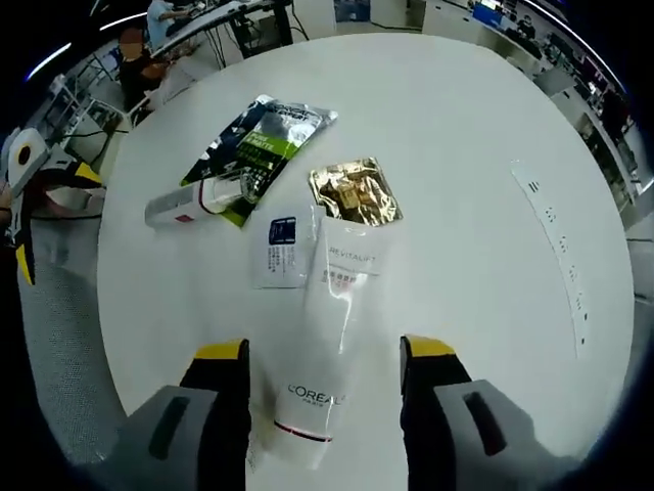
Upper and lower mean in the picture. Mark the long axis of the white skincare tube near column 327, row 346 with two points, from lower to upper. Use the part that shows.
column 289, row 462 and column 359, row 224

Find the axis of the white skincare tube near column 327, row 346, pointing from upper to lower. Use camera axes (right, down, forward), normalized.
x=-0.27, y=0.85, z=-0.45

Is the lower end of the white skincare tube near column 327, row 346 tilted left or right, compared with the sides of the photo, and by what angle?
Left by 17°

